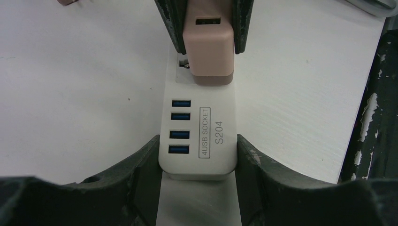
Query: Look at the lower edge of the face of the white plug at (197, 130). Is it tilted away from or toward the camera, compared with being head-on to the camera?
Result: toward
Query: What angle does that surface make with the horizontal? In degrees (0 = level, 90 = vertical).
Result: 1°
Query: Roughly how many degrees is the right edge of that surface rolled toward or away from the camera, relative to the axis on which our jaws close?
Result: 2° toward
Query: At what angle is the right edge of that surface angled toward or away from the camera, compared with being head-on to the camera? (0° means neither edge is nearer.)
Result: 3° toward
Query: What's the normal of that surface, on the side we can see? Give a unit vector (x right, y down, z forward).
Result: (-0.05, -0.37, -0.93)
